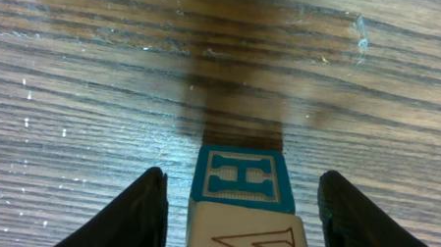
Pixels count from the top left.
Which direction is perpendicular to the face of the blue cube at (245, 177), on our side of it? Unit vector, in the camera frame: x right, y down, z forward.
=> [0.07, -0.89, -0.46]
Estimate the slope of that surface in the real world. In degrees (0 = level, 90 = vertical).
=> 89°
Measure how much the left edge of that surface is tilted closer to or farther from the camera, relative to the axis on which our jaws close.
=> 6° closer to the camera
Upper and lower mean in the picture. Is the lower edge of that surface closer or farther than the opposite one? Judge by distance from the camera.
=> closer
